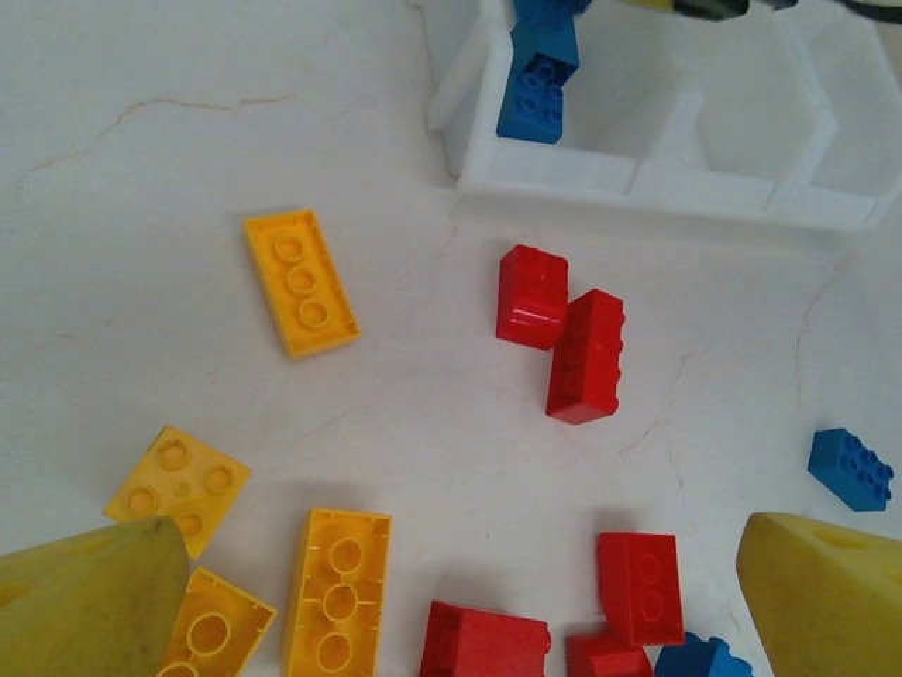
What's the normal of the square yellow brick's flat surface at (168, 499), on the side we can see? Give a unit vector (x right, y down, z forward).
(0.40, -0.28, -0.87)
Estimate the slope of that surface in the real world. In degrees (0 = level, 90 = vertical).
1°.
